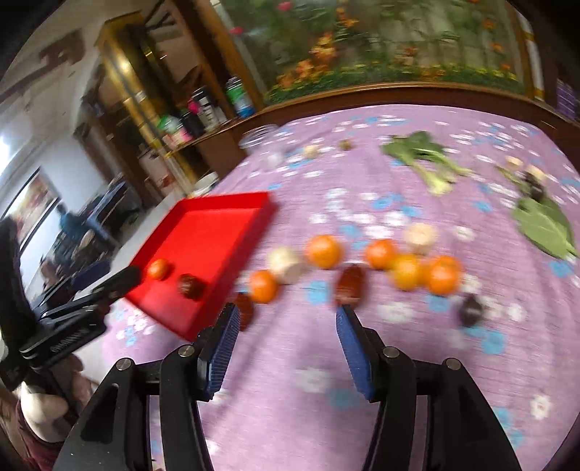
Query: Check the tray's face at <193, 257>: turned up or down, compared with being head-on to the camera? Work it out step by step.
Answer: Normal (right, down, forward): [-0.30, -0.68, -0.67]
Result: up
